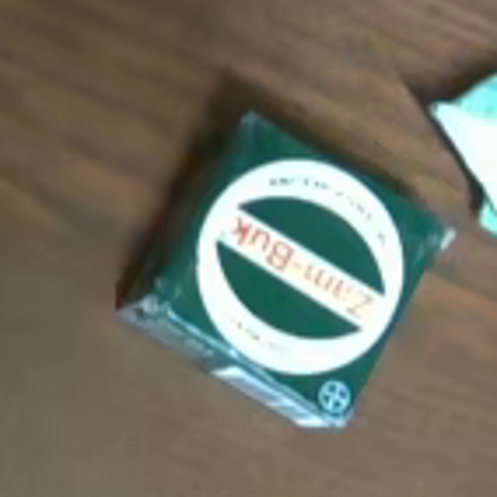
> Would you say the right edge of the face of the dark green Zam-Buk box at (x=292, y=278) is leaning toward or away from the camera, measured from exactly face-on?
away
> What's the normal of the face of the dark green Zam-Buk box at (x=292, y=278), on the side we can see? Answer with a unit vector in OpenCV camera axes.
x=0.39, y=-0.13, z=-0.91
